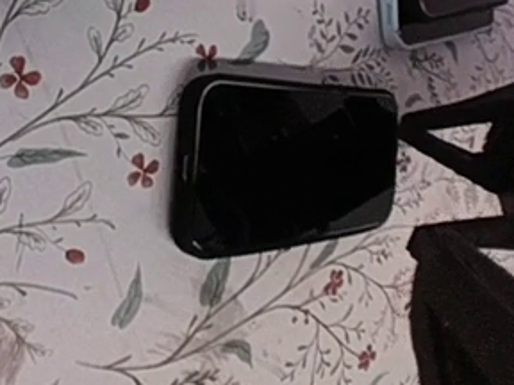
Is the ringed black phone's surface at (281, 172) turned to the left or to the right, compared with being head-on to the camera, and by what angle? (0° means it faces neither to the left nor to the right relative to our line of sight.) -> right by 47°
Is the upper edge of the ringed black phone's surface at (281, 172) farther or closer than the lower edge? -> closer
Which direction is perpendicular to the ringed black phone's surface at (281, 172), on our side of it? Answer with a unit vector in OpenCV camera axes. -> (0.69, 0.21, -0.69)
